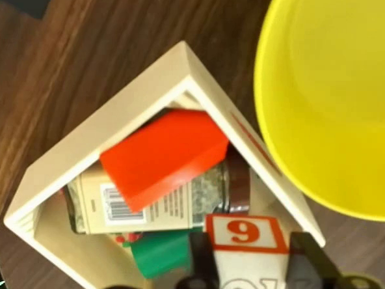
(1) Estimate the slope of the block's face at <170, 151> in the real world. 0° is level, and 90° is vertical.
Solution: 36 degrees
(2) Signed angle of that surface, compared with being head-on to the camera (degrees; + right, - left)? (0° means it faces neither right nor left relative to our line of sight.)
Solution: 1
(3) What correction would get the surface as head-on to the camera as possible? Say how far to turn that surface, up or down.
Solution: Turn it 8 degrees down
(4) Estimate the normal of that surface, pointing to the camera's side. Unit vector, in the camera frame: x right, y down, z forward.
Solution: [0.05, -0.15, -0.99]
